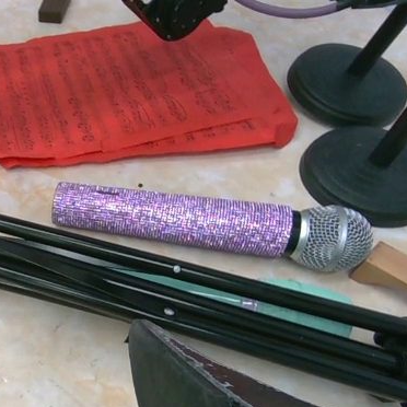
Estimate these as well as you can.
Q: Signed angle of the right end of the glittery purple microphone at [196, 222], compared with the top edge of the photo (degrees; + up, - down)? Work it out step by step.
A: Ends: right [372, 246]; left [53, 202]
Result: -8
